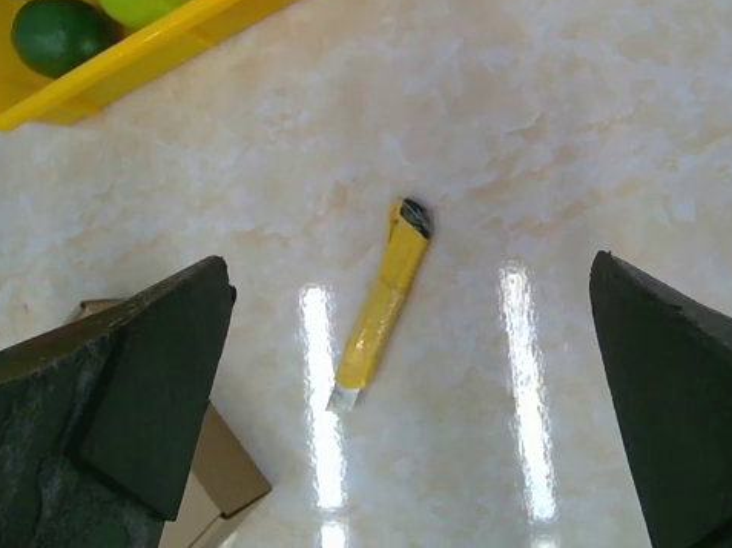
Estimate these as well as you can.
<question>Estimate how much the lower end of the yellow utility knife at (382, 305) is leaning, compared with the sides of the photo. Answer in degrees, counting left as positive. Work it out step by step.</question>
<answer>Ends: lower (339, 413); upper (423, 204)
Result: 22</answer>
